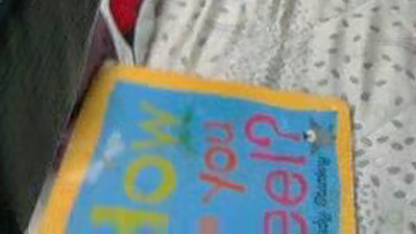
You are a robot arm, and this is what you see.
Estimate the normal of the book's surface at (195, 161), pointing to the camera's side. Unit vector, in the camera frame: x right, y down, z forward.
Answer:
x=0.07, y=-0.52, z=-0.85
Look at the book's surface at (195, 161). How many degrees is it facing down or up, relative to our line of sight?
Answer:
up by 28 degrees
